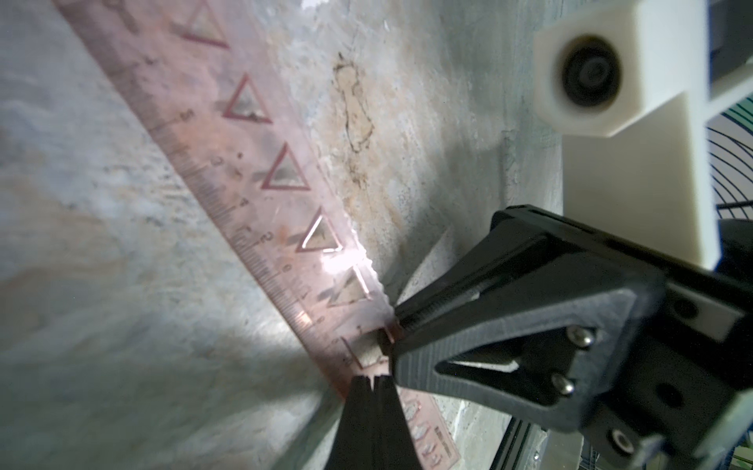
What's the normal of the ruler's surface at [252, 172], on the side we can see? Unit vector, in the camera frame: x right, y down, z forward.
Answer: [0.71, 0.06, -0.70]
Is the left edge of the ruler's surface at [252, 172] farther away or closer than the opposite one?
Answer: closer
